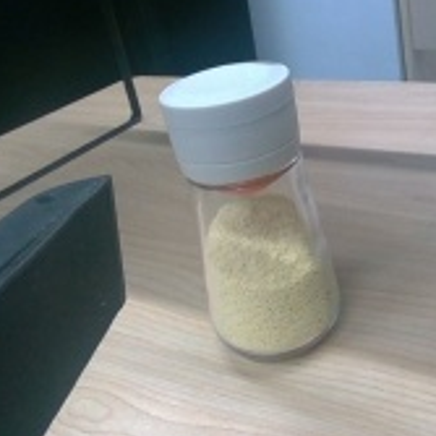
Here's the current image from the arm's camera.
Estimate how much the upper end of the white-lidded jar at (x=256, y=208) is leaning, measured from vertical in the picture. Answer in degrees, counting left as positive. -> 11
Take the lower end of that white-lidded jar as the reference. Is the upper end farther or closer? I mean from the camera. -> Closer.
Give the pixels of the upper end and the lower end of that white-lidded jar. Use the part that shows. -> (x=229, y=65) and (x=285, y=356)
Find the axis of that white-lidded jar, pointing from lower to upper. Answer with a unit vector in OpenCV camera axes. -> [-0.20, -0.82, -0.54]
